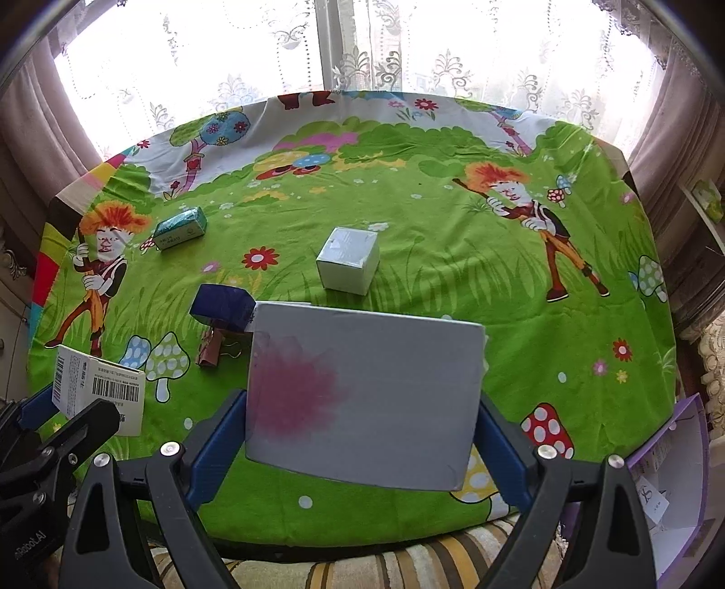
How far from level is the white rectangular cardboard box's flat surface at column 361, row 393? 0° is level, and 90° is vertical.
19°.
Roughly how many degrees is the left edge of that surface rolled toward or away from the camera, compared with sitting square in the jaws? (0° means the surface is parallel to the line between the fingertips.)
Away by 6°.
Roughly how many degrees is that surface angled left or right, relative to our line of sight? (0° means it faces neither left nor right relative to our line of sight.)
Left by 5°.
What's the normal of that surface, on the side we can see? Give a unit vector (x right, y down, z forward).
x=-0.08, y=-0.27, z=-0.96
